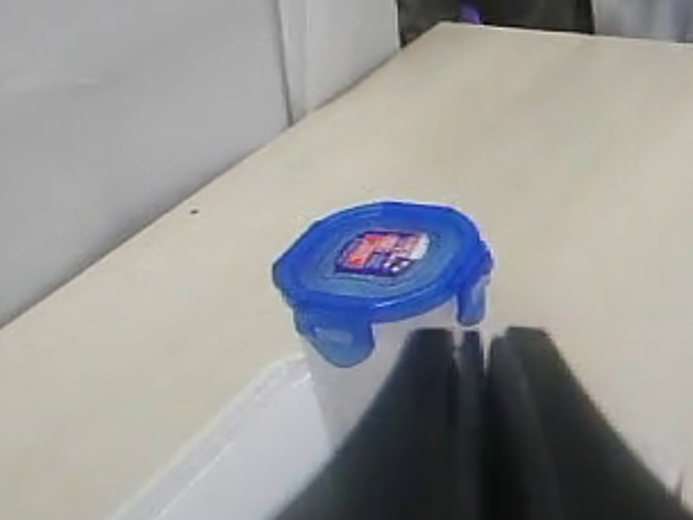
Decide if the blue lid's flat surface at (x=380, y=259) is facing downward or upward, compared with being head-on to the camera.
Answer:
Upward
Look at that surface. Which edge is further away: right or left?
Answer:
The left edge
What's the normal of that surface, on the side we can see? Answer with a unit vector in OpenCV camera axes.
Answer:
(-0.17, -0.83, -0.54)
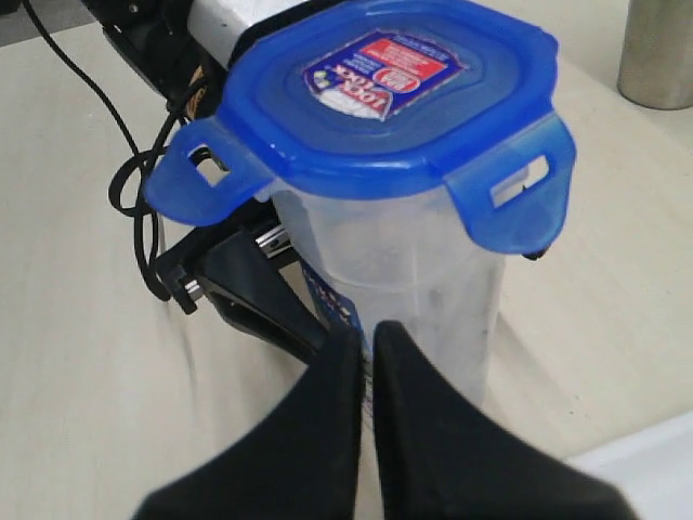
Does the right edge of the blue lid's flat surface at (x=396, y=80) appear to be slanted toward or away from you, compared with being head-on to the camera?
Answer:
Toward me
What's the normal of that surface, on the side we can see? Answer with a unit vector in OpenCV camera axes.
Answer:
(-0.15, -0.65, -0.75)
